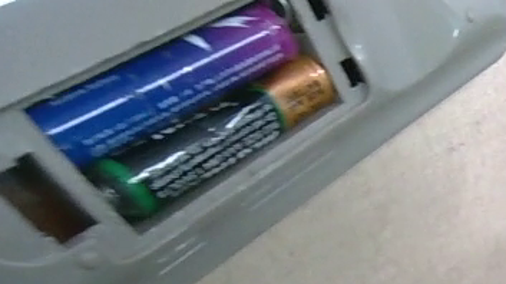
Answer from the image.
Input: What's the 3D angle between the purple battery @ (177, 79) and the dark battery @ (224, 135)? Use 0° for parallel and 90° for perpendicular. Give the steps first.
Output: Ends: right (287, 24); left (52, 140)
Axis, left to right (right, down, forward): [0.75, -0.54, 0.37]
Other ends: right (328, 76); left (108, 201)
Other axis, left to right: [0.75, -0.52, 0.41]
Result: 3 deg
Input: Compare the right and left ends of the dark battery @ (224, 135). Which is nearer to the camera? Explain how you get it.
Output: Ends: right (328, 76); left (108, 201)
Axis, left to right (right, down, forward): [0.75, -0.52, 0.41]
Result: left
